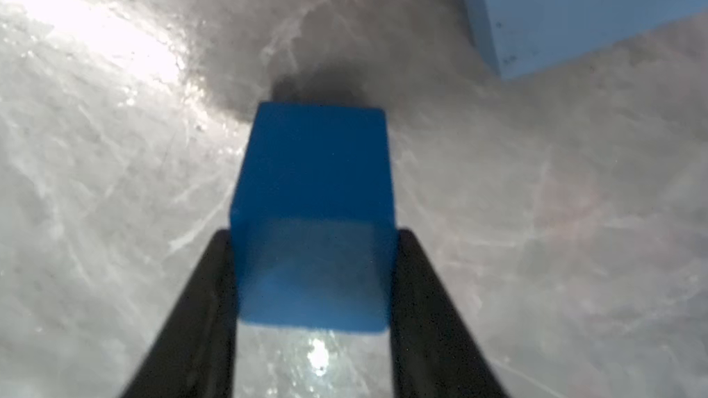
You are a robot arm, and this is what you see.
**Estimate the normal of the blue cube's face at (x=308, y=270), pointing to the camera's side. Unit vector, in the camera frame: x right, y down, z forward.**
[0.07, 0.62, -0.78]

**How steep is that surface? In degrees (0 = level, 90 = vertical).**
7 degrees.

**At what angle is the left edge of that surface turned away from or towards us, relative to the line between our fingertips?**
Away by 3 degrees.

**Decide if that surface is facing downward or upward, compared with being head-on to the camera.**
Down.

